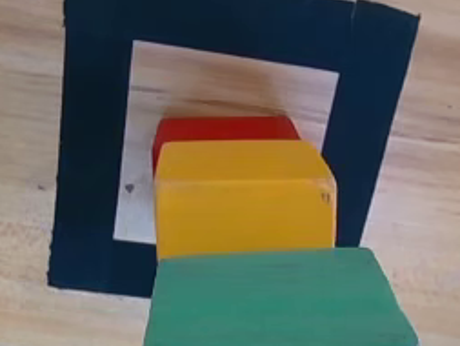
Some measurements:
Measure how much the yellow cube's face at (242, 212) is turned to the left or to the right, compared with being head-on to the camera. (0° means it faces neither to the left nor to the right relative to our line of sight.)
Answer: 3 deg right
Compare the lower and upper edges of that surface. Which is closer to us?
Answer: upper
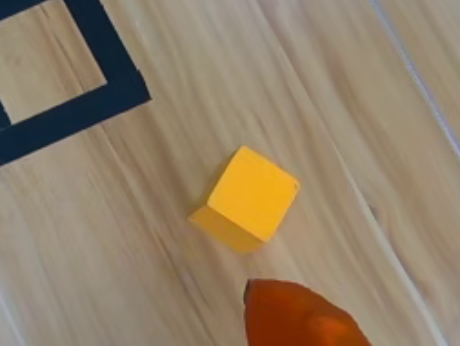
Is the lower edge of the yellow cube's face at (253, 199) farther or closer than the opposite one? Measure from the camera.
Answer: closer
